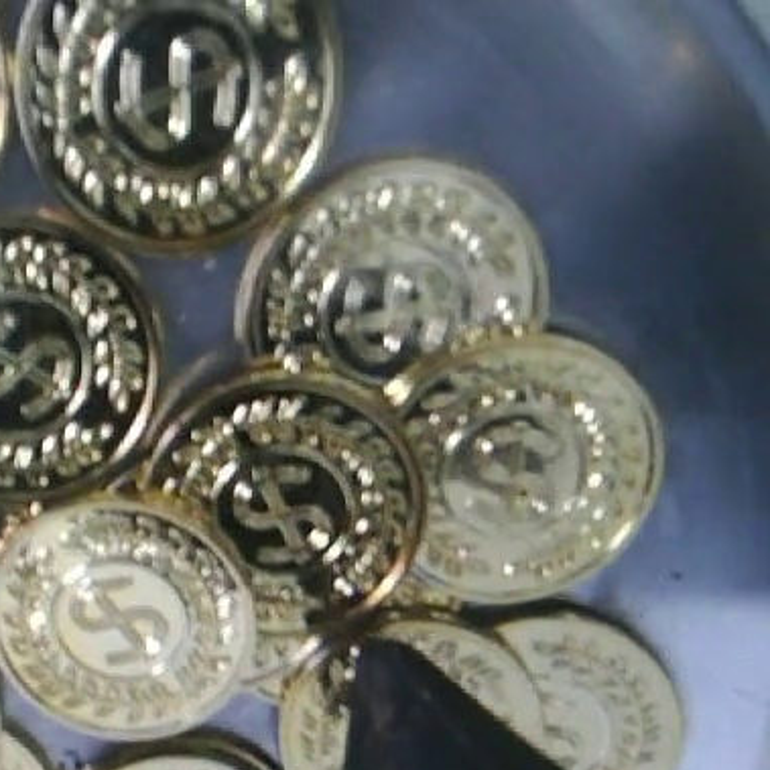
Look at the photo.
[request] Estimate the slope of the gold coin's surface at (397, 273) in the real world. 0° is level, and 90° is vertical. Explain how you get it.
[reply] Normal (right, down, forward): [0.21, 0.29, -0.94]
Up: [0.26, 0.27, -0.93]
Result: 4 degrees
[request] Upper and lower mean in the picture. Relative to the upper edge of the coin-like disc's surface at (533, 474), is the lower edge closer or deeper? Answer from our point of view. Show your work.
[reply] Normal (right, down, forward): [0.21, 0.27, -0.94]
Result: deeper
